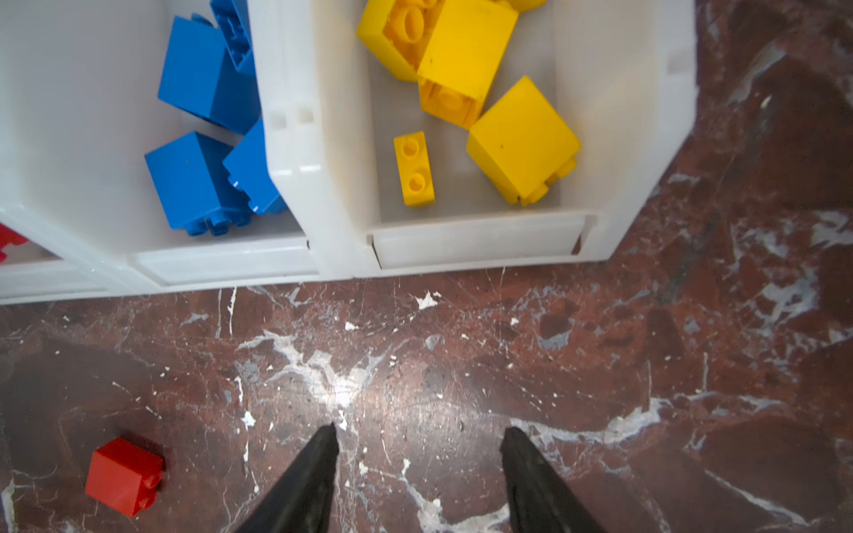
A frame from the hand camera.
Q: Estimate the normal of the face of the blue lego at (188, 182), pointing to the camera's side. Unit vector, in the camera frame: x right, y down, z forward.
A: x=-0.08, y=0.09, z=-0.99
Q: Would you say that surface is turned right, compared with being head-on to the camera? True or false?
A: False
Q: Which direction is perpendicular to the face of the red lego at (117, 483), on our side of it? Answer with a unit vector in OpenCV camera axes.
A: x=-0.09, y=0.08, z=-0.99
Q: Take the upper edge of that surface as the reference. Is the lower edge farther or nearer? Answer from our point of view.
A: Farther
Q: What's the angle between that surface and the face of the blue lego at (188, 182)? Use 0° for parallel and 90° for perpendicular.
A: 1 degree
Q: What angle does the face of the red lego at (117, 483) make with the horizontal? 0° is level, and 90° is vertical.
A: 1 degree
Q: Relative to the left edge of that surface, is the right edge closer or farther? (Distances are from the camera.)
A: Closer
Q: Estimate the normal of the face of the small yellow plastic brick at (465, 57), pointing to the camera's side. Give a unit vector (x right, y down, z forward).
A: x=-0.05, y=0.00, z=-1.00
